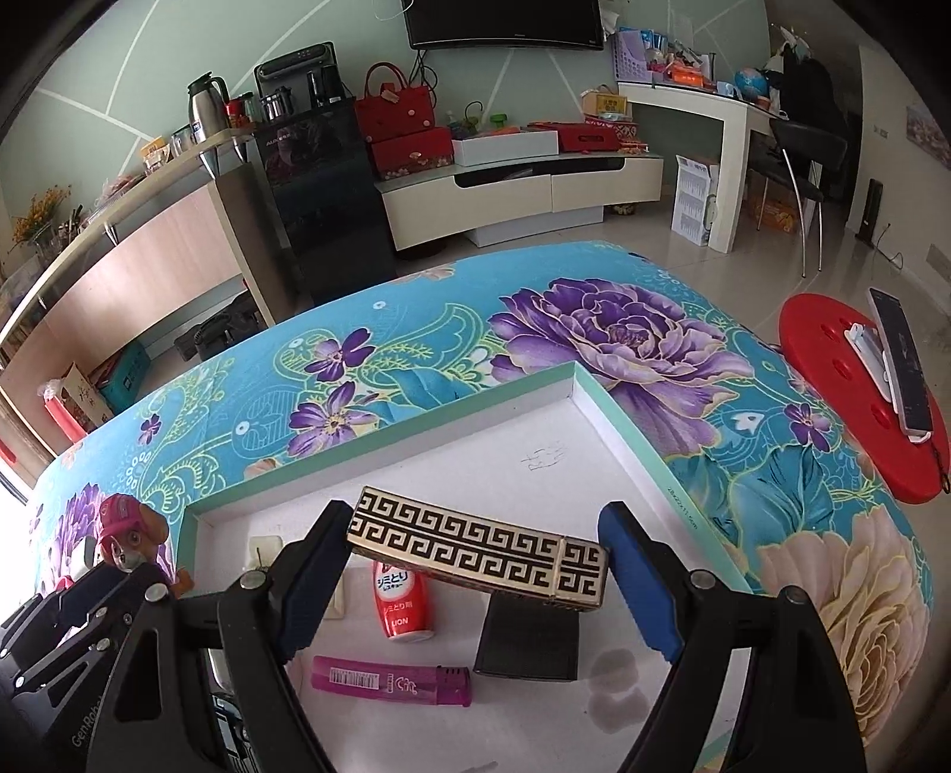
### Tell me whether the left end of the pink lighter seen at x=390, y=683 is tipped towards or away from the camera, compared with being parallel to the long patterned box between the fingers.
Away from the camera

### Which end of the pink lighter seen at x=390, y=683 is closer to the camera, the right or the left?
The right end

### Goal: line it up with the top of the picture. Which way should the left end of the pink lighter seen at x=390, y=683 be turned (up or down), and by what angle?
Turn it 6° down

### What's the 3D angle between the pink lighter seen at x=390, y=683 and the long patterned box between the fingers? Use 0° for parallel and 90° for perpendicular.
19°

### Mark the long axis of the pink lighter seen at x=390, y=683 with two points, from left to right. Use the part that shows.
x=310, y=670 and x=471, y=687

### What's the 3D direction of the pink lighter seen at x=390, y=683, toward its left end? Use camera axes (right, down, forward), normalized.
x=-0.99, y=0.11, z=0.09

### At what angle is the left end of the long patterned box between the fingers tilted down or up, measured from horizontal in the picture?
15° up

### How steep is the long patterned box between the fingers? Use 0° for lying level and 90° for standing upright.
10°

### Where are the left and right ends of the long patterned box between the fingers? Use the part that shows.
x=352, y=514 and x=608, y=580

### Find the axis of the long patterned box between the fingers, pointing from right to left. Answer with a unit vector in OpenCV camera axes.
x=-0.96, y=-0.21, z=0.16

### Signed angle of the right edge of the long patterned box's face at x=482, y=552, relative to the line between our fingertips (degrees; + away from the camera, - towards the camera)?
0

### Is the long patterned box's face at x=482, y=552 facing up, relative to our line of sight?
Yep

